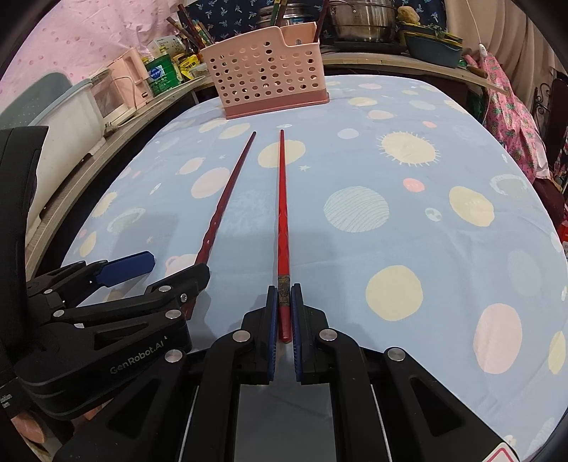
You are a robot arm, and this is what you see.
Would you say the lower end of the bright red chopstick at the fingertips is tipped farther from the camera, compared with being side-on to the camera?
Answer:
Nope.
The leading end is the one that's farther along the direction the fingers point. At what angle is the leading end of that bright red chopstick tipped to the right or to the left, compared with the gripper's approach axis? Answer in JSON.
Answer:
{"direction": "left", "degrees": 1}
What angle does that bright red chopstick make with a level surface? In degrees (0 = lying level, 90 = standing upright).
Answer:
2°.
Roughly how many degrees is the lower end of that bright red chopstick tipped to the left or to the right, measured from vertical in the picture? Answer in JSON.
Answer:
{"direction": "right", "degrees": 1}
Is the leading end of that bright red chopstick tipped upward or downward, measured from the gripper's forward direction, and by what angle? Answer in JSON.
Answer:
{"direction": "up", "degrees": 36}
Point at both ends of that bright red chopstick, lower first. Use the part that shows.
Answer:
x=285, y=343 and x=281, y=129
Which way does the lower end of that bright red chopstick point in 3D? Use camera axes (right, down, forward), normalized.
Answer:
(0.01, 0.75, -0.66)
